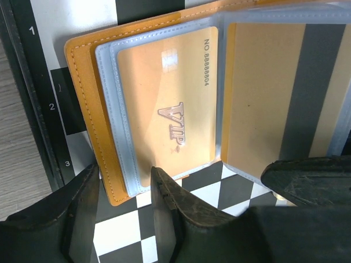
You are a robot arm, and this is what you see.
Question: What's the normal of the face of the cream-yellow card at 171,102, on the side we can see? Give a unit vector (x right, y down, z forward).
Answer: [0.48, 0.43, -0.76]

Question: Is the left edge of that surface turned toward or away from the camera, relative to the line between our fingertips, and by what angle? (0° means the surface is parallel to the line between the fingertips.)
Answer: 19° toward.

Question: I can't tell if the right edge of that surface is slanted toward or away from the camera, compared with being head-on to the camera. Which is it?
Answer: Away.

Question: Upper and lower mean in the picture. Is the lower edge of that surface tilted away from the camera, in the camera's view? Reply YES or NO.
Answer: YES

